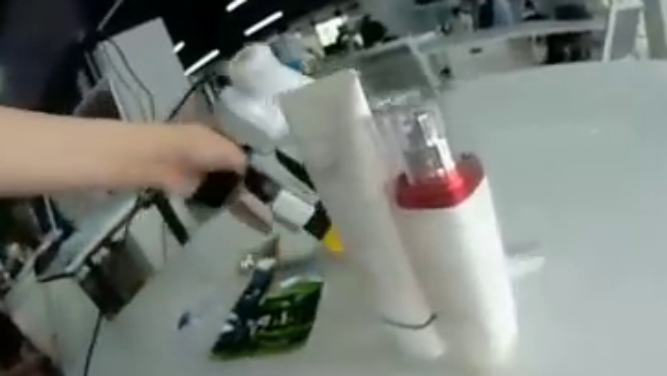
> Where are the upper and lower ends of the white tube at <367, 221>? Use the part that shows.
<315, 80> and <422, 362>
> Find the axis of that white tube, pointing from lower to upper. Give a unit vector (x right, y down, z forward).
x=-0.36, y=-0.89, z=-0.27
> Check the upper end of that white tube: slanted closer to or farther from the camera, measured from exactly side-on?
Closer
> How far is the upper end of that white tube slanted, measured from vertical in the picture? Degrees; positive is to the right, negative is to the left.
-21
